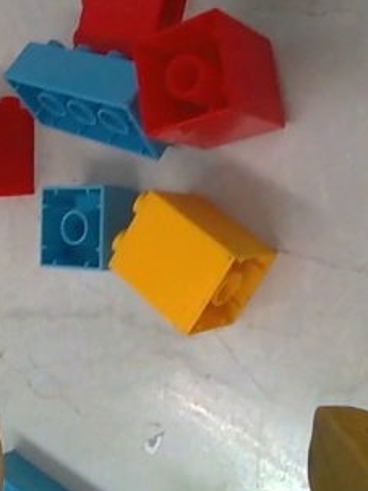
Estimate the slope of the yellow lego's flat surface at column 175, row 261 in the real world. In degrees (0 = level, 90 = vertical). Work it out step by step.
Normal (right, down, forward): x=-0.52, y=0.01, z=-0.85
Up: x=-0.52, y=0.02, z=-0.85
Result: 0°.
